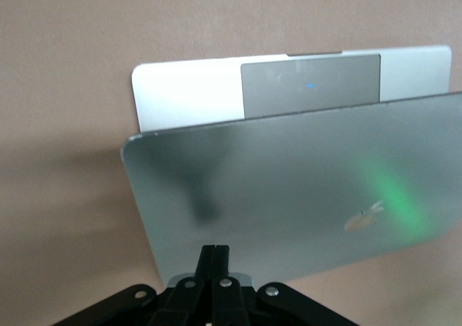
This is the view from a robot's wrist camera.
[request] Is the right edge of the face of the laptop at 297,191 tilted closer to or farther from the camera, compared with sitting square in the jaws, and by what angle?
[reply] farther by 15 deg
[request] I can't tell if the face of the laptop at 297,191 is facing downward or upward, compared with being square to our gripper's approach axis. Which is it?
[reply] down
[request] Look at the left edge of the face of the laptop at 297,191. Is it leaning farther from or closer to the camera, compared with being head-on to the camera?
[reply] closer
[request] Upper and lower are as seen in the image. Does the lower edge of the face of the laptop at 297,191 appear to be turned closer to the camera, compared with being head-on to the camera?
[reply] no
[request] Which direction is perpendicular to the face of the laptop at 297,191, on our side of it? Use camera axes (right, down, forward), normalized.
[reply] x=0.26, y=0.32, z=-0.91
